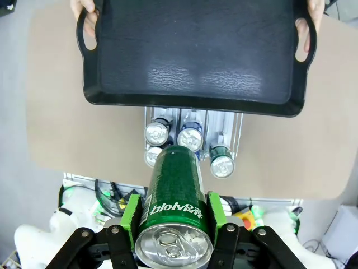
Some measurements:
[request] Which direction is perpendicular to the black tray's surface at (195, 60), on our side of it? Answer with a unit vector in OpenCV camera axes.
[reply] [-0.09, 0.30, -0.95]
